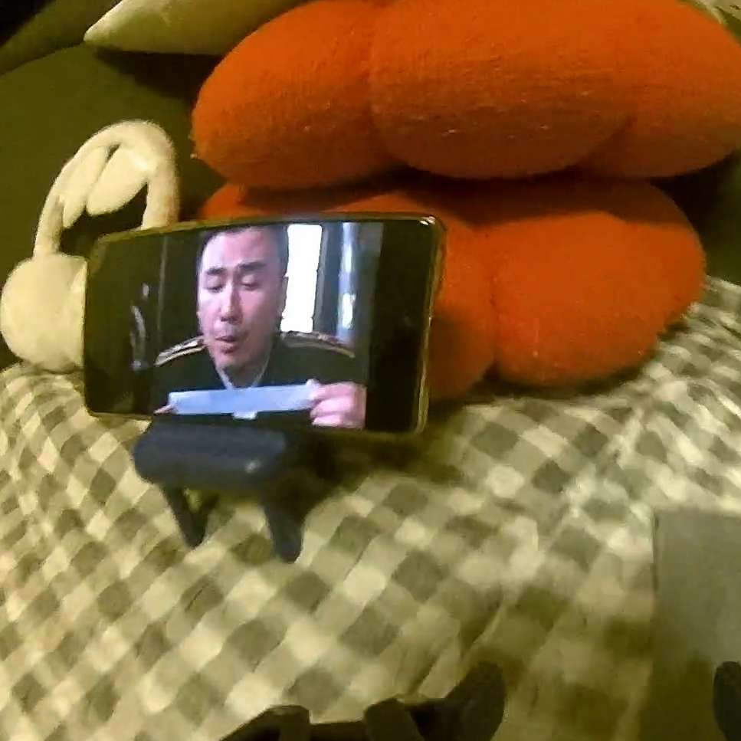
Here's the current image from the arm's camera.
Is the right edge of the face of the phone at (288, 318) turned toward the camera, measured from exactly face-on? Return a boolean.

true

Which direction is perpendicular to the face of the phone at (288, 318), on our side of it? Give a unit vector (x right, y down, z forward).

(-0.32, 0.11, -0.94)

